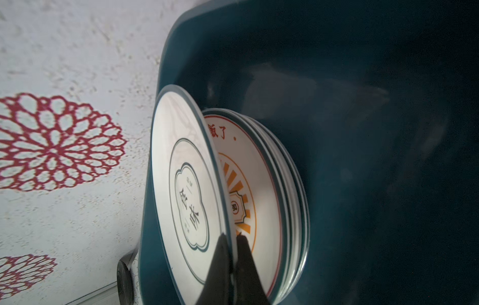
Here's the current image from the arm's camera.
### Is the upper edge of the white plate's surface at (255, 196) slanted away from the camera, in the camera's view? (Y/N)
N

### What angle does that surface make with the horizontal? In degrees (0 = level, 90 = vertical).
6 degrees.

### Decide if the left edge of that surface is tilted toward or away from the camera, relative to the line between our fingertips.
Away from the camera.

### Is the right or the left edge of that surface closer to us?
The right edge.

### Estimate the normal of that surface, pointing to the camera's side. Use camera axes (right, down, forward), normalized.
x=-0.74, y=0.09, z=-0.66

